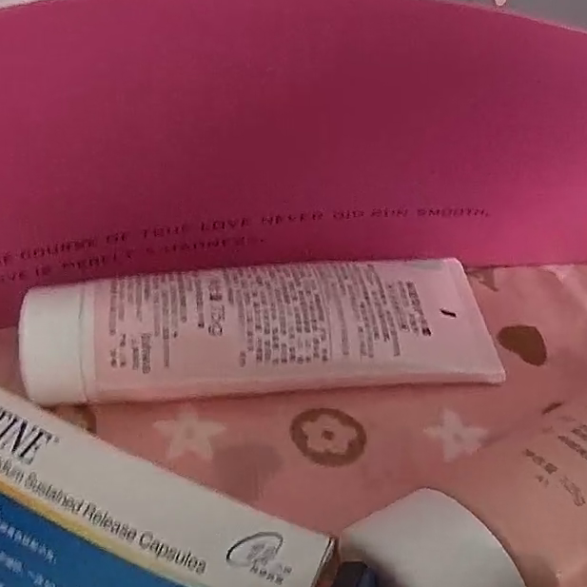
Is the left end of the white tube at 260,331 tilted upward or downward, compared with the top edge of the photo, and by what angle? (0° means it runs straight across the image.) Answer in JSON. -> {"direction": "down", "degrees": 3}
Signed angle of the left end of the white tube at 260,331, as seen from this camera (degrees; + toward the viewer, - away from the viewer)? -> 17
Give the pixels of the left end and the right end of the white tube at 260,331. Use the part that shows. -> 20,350 and 504,324
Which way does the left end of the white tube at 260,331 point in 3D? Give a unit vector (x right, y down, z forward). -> (-0.95, 0.01, -0.30)
